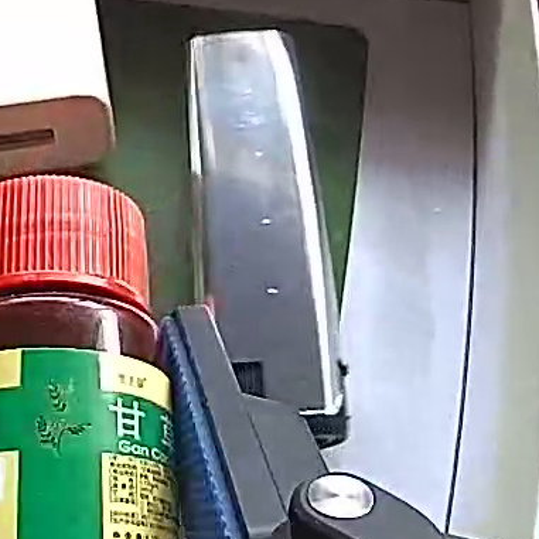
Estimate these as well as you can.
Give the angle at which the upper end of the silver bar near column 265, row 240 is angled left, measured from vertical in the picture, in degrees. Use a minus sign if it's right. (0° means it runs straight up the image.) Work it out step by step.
Ends: upper column 222, row 30; lower column 300, row 450
Result: 11
